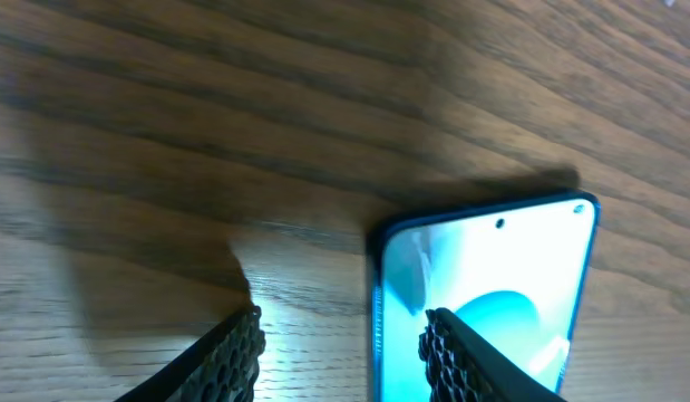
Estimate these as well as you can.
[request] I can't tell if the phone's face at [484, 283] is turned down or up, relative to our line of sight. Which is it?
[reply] Down
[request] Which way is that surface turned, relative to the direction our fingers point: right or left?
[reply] Right
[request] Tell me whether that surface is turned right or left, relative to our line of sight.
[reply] Right
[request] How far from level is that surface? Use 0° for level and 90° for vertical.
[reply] 4°
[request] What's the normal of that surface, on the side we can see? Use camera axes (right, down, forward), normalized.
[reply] [0.29, 0.28, -0.92]
